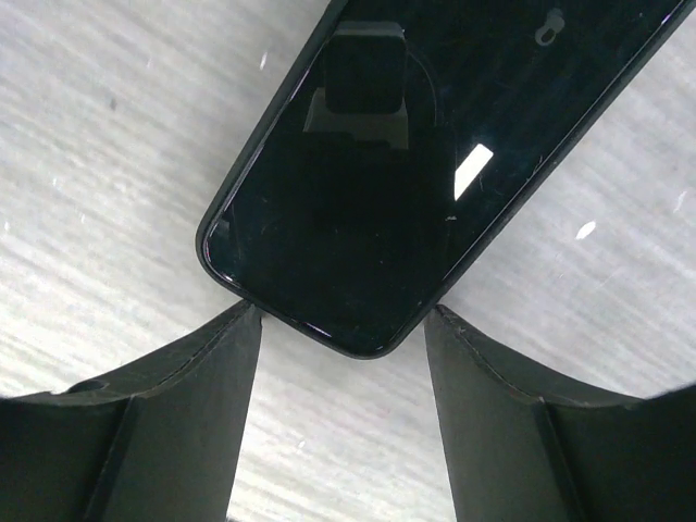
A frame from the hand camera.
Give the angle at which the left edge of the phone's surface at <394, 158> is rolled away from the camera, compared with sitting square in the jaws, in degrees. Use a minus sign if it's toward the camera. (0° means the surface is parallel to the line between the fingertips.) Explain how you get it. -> Normal (right, down, forward): x=0.00, y=0.34, z=-0.94
Line between the fingertips: x=1.00, y=0.01, z=0.00
Result: 0
